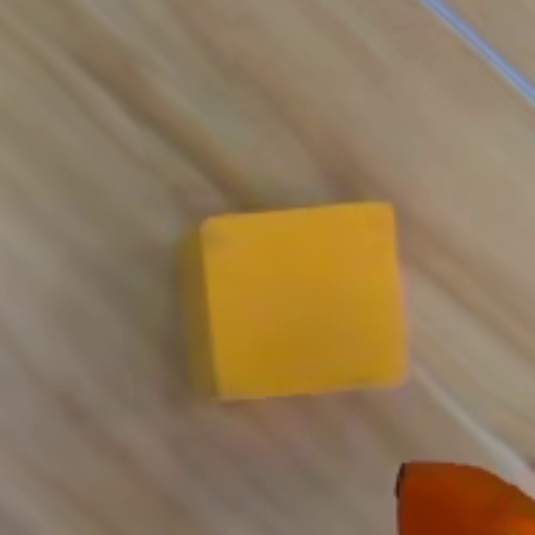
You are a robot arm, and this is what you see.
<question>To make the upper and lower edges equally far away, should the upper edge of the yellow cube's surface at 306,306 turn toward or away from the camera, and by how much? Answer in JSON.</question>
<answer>{"turn": "toward", "degrees": 1}</answer>
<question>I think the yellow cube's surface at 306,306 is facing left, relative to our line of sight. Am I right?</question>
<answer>No</answer>
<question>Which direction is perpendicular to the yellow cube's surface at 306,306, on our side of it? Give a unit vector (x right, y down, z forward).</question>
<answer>(0.19, -0.04, -0.98)</answer>
